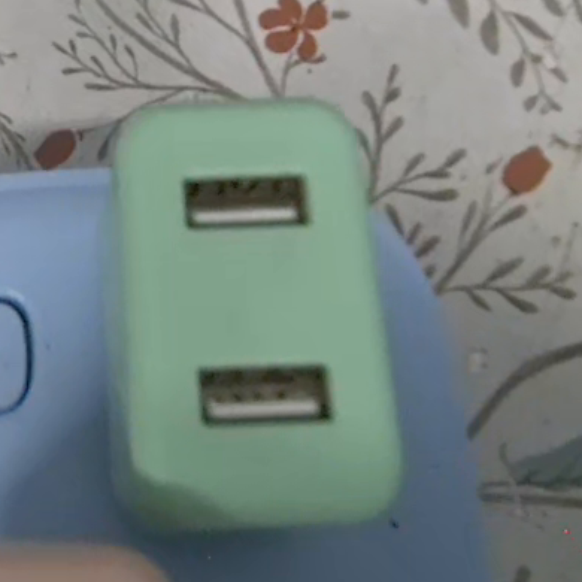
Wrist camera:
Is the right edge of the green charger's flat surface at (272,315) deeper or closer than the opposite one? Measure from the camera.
deeper
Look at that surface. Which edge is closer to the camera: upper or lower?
lower
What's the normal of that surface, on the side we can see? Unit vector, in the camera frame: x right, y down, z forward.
[0.18, -0.18, -0.97]
